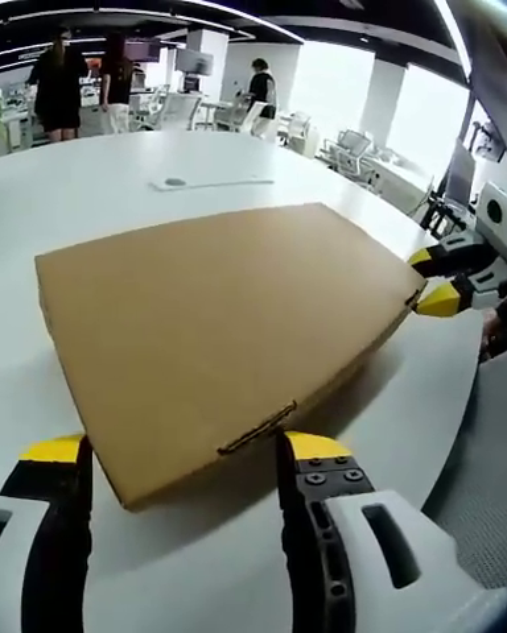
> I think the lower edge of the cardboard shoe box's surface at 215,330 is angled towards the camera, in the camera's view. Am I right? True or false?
true
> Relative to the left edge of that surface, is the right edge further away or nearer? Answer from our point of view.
further away
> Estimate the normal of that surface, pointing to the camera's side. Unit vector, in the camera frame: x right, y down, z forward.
x=0.25, y=-0.68, z=-0.69
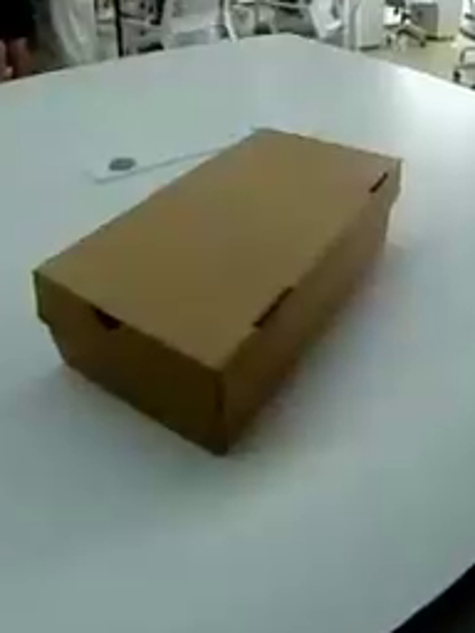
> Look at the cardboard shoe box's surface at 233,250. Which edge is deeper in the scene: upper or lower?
the upper edge
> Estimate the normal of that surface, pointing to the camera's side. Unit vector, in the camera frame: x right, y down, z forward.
x=-0.02, y=-0.73, z=-0.68
